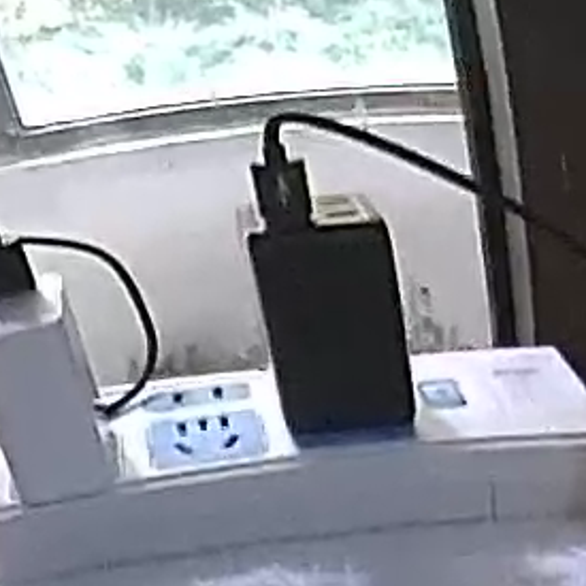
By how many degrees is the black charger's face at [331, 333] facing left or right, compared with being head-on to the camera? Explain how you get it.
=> Normal (right, down, forward): (0.09, 0.33, -0.94)
Result: 6 deg right.
